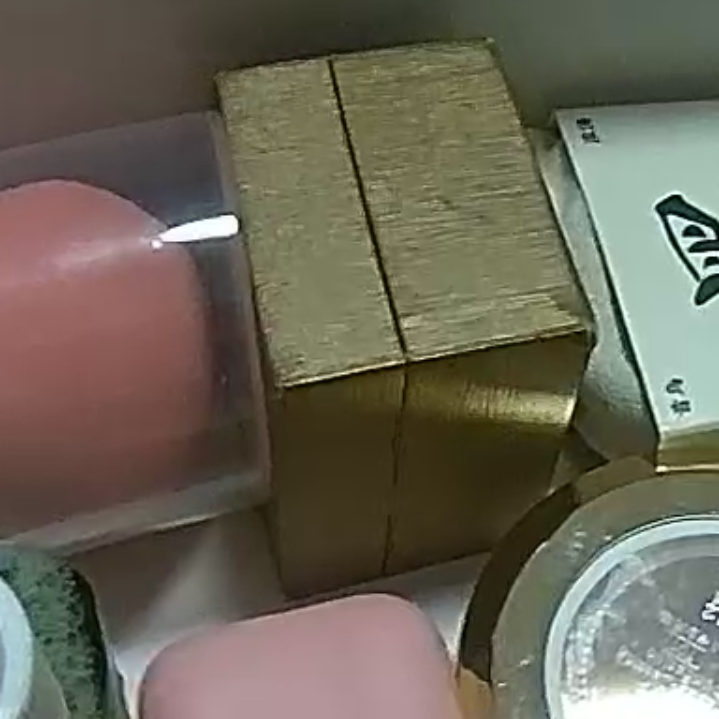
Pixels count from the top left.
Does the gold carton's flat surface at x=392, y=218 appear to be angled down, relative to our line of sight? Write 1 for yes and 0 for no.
0
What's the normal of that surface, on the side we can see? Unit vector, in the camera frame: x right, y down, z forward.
[0.02, -0.55, -0.84]
